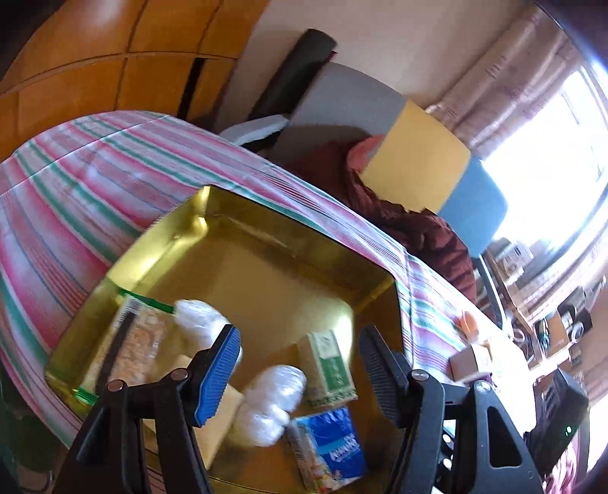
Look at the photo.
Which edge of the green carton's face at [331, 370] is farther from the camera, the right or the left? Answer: Right
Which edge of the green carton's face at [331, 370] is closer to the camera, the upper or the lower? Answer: Lower
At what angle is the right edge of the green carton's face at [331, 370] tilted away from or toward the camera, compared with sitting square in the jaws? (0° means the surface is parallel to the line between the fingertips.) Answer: Away by 22 degrees
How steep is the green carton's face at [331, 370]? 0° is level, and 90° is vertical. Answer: 3 degrees
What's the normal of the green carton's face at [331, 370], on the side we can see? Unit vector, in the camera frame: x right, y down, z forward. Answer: x=0.40, y=-0.64, z=-0.66
